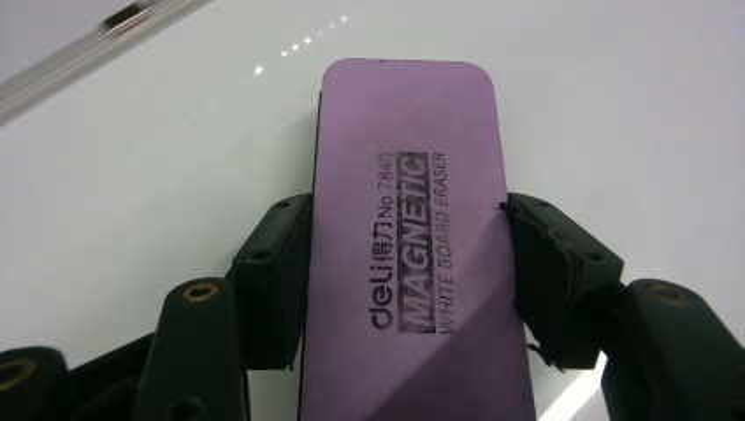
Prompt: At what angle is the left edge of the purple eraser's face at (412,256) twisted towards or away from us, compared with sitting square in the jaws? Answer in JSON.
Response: {"direction": "towards", "degrees": 3}

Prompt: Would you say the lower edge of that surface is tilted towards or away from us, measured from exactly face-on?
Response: Towards.

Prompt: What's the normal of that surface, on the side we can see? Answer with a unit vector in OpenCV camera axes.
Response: [0.05, -0.36, -0.93]

